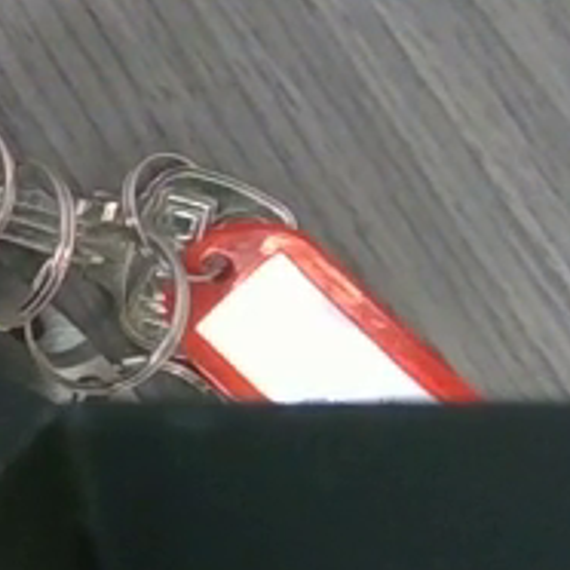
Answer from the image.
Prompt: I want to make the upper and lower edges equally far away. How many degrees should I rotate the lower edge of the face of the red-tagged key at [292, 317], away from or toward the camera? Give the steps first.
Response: Normal (right, down, forward): x=0.19, y=0.03, z=-0.98
Result: turn it 3 deg toward the camera

